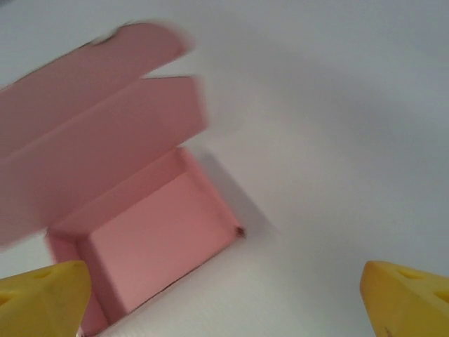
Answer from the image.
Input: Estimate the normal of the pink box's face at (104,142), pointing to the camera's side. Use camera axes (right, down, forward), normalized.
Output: (0.57, 0.71, -0.42)
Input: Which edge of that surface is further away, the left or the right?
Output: right
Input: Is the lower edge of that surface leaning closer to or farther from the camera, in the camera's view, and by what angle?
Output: farther by 44°
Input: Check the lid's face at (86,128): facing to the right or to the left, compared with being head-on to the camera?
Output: right
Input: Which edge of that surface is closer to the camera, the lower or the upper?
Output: upper
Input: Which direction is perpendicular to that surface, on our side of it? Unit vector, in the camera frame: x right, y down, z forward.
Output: (0.56, 0.70, -0.43)
